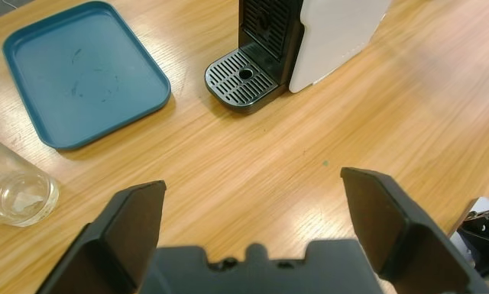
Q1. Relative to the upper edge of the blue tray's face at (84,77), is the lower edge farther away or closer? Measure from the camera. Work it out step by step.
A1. Normal (right, down, forward): (0.07, -0.51, -0.86)
Result: Closer.

